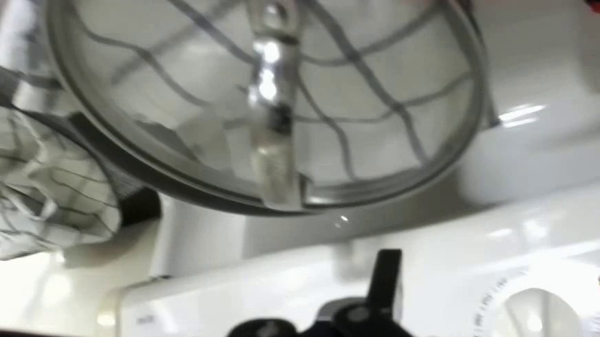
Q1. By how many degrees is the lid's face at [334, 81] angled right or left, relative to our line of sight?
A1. Left by 3 deg

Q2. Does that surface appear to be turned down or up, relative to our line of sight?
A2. Down

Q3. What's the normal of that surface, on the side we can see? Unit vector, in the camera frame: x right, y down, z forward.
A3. x=-0.07, y=0.78, z=-0.63

